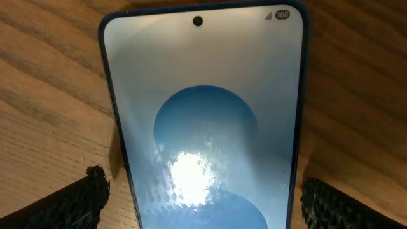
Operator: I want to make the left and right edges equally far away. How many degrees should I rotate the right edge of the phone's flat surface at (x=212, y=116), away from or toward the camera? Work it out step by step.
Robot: Normal (right, down, forward): x=-0.07, y=0.30, z=-0.95
Result: Turn it 2° away from the camera
